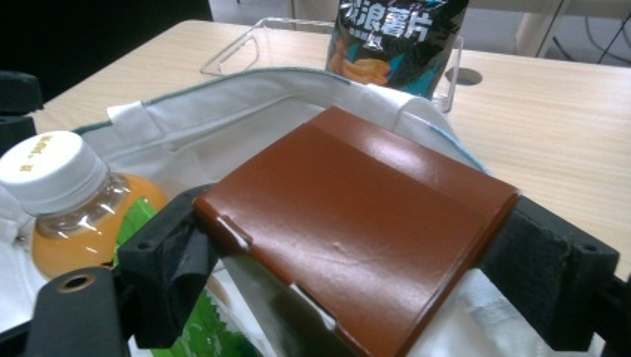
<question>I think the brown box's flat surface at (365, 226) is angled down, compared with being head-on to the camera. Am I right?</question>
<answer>no</answer>
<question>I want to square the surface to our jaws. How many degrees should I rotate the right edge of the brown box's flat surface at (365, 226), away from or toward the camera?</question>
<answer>turn it away from the camera by 2°</answer>
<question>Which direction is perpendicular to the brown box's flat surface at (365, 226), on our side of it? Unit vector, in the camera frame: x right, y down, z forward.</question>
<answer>(-0.03, -0.68, -0.73)</answer>
